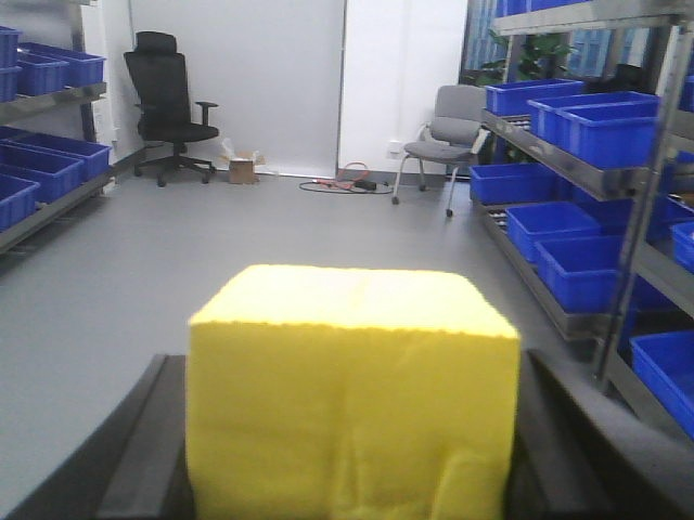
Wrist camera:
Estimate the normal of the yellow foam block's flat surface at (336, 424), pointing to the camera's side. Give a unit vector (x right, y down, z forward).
[-0.03, 0.23, -0.97]

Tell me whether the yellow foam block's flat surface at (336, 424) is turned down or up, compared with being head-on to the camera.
Down

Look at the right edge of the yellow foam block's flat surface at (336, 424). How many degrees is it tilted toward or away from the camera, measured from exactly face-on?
3° toward

